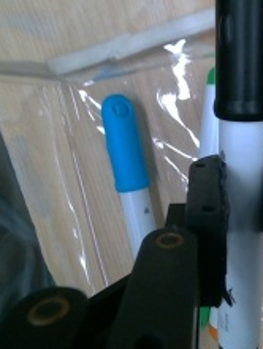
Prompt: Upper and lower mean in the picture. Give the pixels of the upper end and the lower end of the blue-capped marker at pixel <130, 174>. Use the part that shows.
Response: <114, 95> and <147, 253>

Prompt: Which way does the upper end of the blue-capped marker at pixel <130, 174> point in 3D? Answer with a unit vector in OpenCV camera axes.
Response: x=-0.20, y=-0.97, z=-0.15

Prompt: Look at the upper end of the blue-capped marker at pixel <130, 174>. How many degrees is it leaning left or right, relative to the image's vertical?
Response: Left by 12°

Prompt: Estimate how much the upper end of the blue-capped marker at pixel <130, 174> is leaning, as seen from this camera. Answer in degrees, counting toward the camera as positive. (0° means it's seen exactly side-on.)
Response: 9

